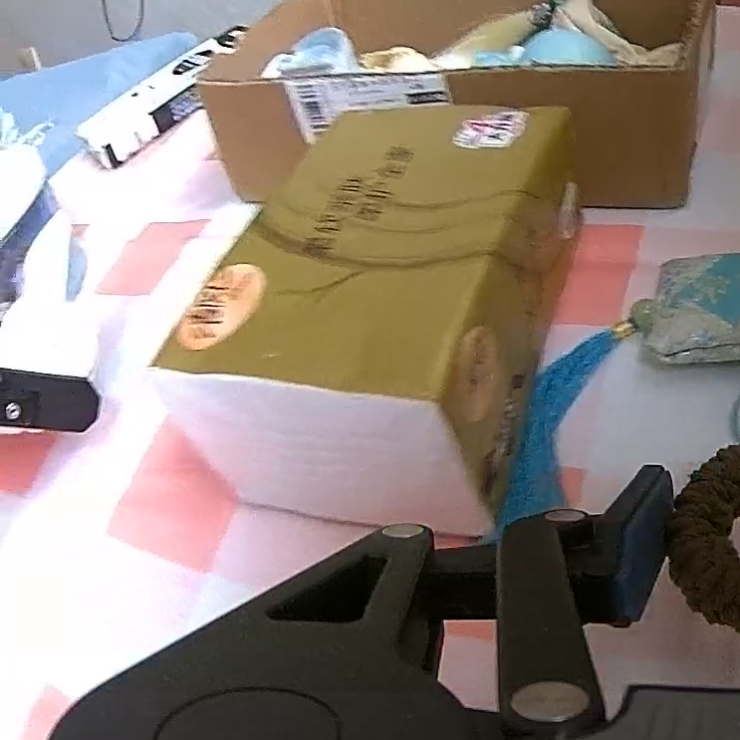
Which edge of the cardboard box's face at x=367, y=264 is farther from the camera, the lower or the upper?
Upper
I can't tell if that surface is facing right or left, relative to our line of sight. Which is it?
Left
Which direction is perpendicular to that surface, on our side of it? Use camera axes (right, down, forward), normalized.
x=-0.31, y=-0.66, z=-0.68
